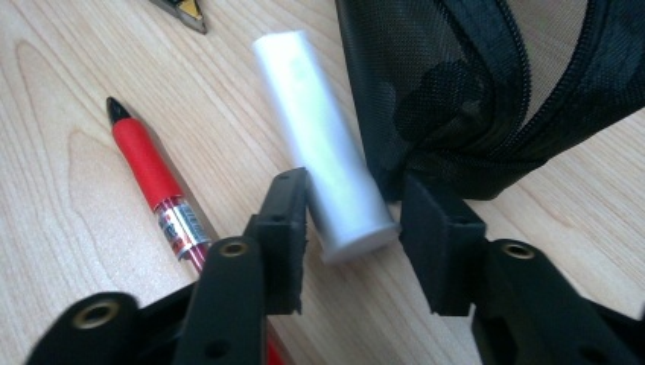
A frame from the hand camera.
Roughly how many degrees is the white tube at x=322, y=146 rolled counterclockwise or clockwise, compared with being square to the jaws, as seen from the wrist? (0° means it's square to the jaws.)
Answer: 28 degrees CCW.
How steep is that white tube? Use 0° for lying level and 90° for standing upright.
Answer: 3 degrees.
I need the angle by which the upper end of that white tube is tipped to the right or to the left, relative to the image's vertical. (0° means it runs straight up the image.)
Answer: 24 degrees left.
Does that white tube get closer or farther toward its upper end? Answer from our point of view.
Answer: Farther.
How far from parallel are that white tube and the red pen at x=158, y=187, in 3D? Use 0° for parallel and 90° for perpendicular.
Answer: 14 degrees.
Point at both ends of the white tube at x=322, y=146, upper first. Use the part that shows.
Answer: x=271, y=33 and x=369, y=251
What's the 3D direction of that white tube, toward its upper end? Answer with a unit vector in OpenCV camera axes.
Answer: [-0.38, -0.87, 0.31]
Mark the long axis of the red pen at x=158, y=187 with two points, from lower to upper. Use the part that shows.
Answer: x=204, y=269 and x=109, y=97
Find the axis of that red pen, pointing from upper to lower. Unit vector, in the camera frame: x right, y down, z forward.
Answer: [0.58, 0.74, -0.33]
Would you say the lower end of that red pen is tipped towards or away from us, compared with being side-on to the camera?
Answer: Towards.
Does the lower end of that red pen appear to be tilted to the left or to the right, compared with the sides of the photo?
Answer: Right.
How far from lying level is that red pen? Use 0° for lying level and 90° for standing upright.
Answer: 1 degree.
